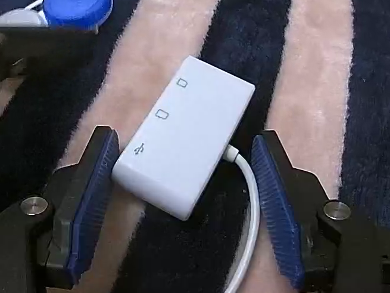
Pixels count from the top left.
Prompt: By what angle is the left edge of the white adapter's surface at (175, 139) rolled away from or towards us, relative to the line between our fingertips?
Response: Away by 1 degree

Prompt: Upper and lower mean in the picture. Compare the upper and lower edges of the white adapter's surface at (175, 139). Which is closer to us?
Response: Lower

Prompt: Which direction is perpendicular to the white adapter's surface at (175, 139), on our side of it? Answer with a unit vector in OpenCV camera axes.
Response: [0.02, -0.43, -0.90]

